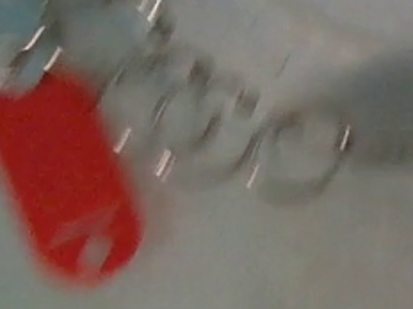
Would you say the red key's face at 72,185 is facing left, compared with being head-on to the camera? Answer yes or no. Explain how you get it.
Normal (right, down, forward): x=-0.30, y=-0.04, z=-0.95
Result: Yes
